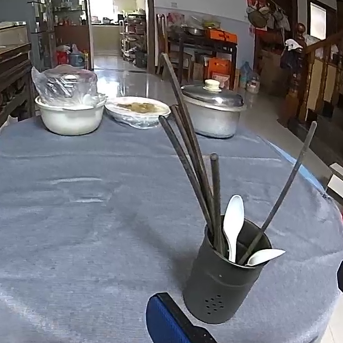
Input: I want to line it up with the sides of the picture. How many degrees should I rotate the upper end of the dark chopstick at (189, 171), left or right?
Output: turn it right by 24 degrees
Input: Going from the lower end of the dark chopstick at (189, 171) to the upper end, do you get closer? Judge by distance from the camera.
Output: yes
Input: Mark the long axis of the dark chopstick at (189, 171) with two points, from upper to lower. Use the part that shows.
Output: (161, 115) and (212, 230)
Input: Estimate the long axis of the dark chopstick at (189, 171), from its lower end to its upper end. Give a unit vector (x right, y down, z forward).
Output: x=-0.43, y=-0.89, z=-0.16
